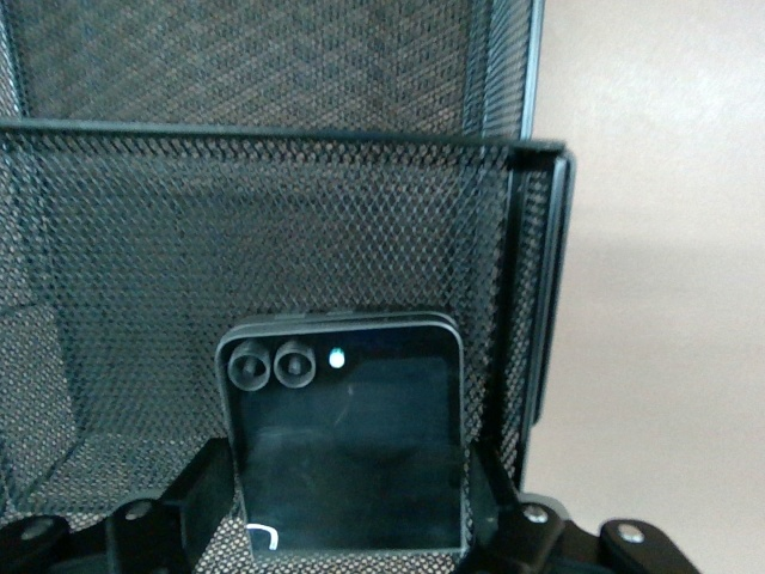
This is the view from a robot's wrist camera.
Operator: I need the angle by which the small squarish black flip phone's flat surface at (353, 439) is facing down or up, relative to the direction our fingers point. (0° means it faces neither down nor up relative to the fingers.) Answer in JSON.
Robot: {"direction": "down", "degrees": 8}
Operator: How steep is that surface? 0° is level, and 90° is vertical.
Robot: 2°
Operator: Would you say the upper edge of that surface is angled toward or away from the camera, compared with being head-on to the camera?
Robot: toward
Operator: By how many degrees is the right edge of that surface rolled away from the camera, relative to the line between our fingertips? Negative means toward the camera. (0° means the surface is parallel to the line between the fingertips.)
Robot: -2
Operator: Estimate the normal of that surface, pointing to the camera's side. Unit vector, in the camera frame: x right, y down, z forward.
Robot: [-0.02, 0.25, -0.97]
